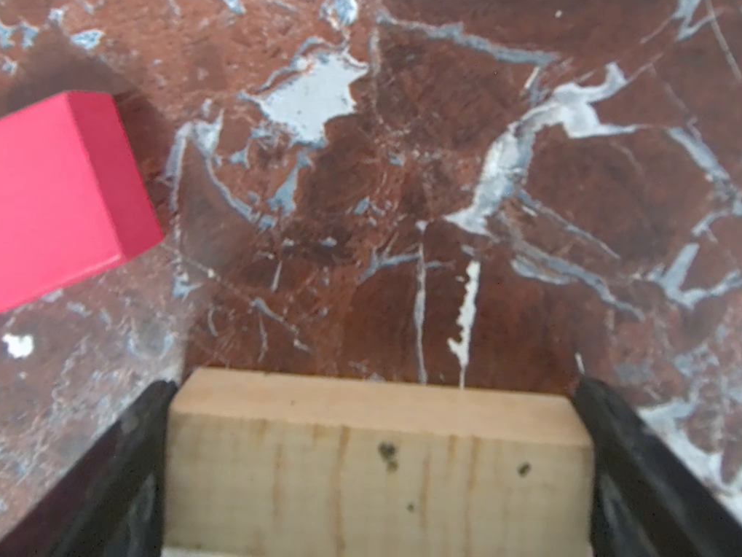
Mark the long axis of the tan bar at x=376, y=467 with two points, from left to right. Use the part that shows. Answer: x=160, y=460 and x=597, y=475
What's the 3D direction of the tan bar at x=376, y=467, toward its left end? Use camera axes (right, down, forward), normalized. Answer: (-1.00, -0.02, 0.02)
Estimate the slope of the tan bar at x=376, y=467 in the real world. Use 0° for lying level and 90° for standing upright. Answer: 0 degrees
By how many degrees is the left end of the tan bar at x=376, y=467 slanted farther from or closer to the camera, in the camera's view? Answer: 0 degrees
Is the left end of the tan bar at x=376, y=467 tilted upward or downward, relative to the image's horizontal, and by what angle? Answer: Up by 2 degrees
